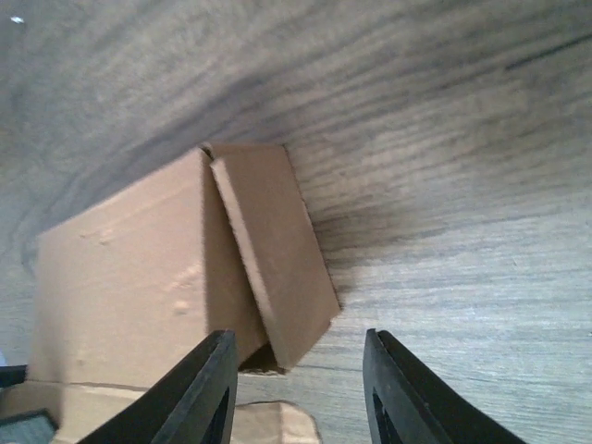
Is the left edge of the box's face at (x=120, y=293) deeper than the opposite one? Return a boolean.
true

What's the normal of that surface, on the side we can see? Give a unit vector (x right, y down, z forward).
x=-0.60, y=-0.10, z=-0.79

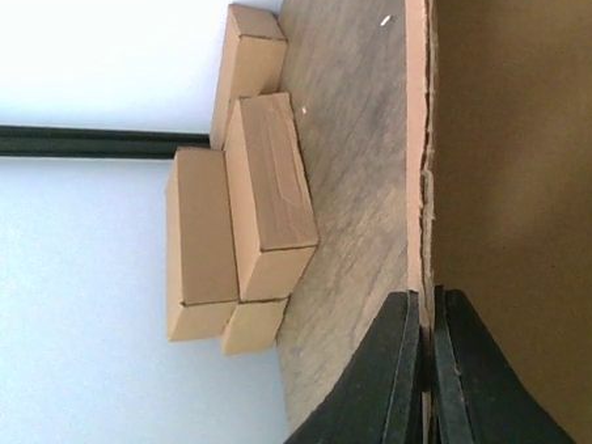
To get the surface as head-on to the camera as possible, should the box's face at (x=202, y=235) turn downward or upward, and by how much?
turn it 29° down

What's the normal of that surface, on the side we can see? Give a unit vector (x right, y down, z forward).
x=0.25, y=-0.50, z=-0.83

